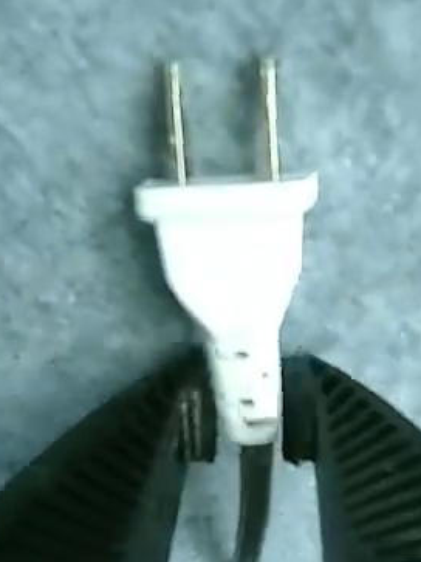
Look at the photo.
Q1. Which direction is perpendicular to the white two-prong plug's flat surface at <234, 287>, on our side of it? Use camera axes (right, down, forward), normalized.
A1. (-0.09, 0.51, -0.86)

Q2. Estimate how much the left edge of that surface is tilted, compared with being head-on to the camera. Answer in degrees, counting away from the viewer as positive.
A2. 4

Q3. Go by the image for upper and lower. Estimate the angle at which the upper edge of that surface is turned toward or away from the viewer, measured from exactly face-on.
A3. Toward by 31°.

